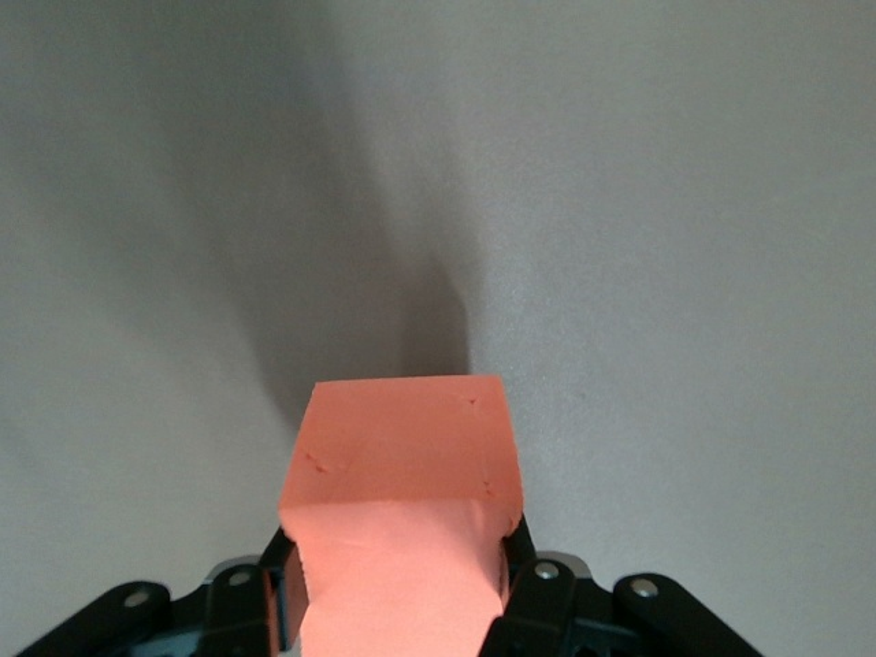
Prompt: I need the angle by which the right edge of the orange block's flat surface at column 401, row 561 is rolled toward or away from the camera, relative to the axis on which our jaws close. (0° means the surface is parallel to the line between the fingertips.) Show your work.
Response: Normal (right, down, forward): (0.03, 0.34, -0.94)
Line between the fingertips: (1.00, -0.01, 0.00)
Result: 1 deg away.

